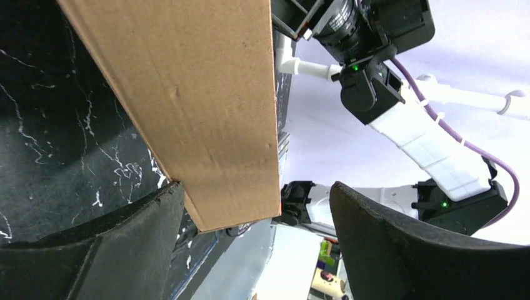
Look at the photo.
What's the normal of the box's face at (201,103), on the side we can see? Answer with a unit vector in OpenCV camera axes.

(0.18, 0.69, -0.70)

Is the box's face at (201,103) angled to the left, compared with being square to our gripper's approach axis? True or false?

false

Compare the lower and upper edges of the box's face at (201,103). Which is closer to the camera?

upper

